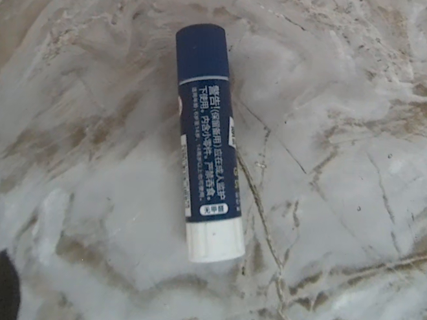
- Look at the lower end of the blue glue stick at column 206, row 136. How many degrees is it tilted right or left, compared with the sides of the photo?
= 4 degrees right
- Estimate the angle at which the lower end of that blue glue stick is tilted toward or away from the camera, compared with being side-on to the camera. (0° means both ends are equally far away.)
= 6 degrees toward
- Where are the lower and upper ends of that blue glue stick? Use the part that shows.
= column 215, row 261 and column 198, row 24
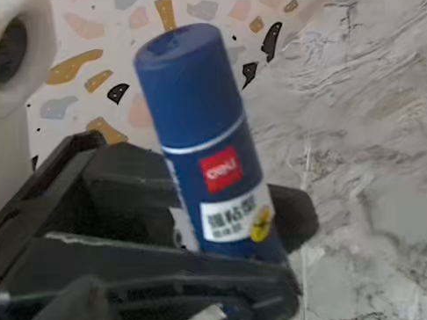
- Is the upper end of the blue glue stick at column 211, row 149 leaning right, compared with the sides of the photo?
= Nope
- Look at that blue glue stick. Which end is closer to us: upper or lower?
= Upper
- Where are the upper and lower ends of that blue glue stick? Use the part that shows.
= column 173, row 29 and column 252, row 278
